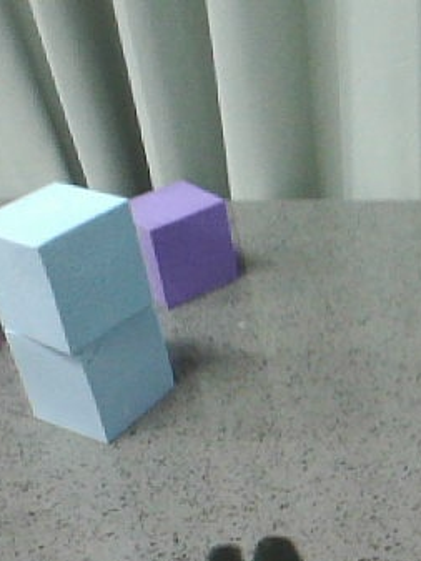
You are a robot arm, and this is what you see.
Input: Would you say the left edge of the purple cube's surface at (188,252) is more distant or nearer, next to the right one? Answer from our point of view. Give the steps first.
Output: Normal (right, down, forward): x=0.51, y=0.30, z=-0.80
Result: nearer
